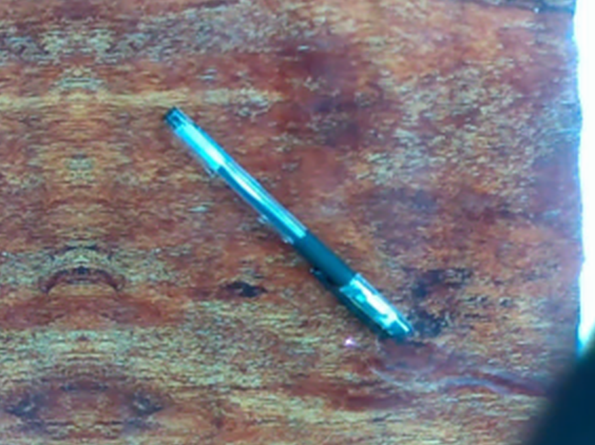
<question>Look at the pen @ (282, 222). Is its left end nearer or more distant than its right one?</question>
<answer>Nearer</answer>
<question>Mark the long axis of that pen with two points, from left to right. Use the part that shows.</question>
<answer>(169, 113) and (404, 339)</answer>
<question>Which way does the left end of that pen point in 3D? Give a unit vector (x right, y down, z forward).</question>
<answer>(-0.68, -0.70, -0.23)</answer>
